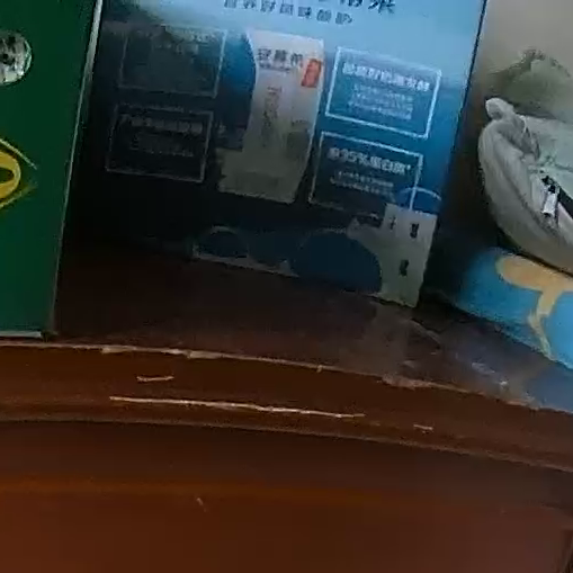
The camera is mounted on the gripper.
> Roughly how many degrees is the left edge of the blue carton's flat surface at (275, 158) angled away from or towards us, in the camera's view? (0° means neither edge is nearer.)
5° away from us.
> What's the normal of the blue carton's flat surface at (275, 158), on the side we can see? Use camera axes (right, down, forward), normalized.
[-0.08, 0.12, -0.99]
